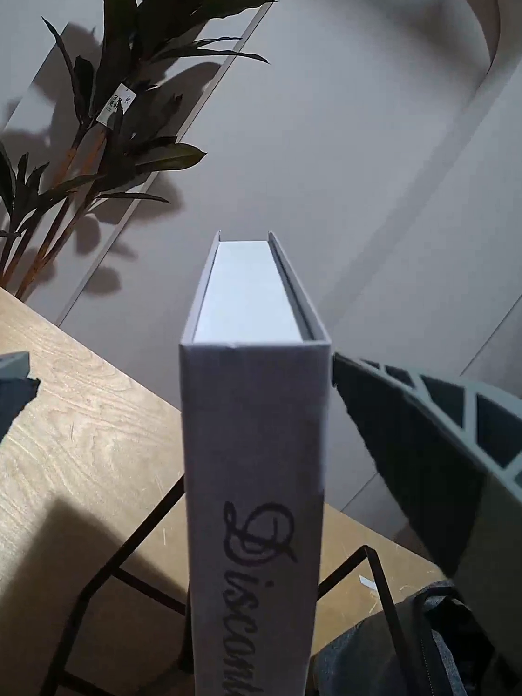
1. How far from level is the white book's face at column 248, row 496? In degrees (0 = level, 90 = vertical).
89°
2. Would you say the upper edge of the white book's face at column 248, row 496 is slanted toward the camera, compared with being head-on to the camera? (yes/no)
yes
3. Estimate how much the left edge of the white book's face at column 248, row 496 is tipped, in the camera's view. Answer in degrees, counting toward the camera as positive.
0
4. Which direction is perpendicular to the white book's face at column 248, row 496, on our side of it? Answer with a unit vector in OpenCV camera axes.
x=0.04, y=0.40, z=-0.91
